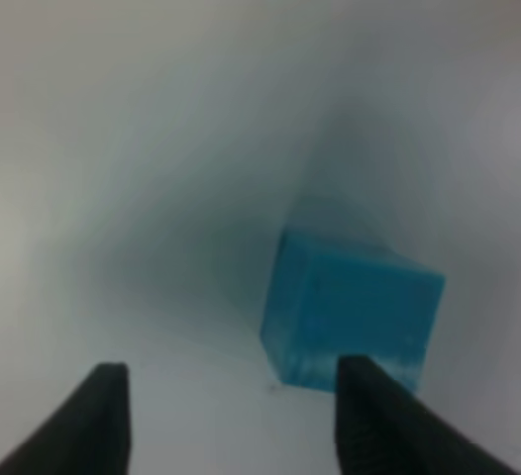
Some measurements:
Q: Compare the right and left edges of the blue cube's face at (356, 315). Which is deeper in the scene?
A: Right.
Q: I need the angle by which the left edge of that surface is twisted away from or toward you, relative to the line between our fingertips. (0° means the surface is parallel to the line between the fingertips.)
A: 4° toward.
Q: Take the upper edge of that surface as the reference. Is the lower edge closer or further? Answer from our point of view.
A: Further.
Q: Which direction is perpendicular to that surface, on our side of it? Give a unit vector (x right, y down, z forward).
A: [0.19, 0.14, -0.97]
